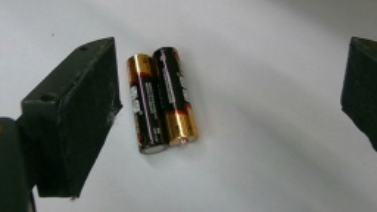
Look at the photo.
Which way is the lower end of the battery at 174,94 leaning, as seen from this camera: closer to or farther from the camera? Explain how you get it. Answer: Ends: lower 183,143; upper 164,47
Axis, upper to lower (right, down, forward): (0.21, 0.93, -0.31)
Result: Closer
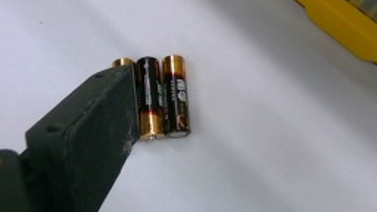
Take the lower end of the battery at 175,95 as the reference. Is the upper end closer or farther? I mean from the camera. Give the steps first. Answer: Ends: upper 173,55; lower 178,136
Axis, lower to upper (right, down, forward): (-0.08, -0.95, 0.32)
Result: Farther
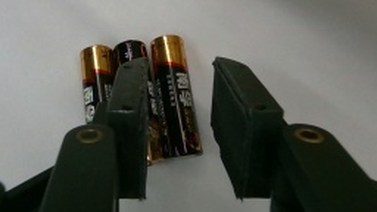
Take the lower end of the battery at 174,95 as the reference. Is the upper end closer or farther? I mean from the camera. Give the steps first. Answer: Ends: upper 166,36; lower 183,156
Axis, lower to upper (right, down, forward): (-0.15, -0.97, 0.19)
Result: Farther
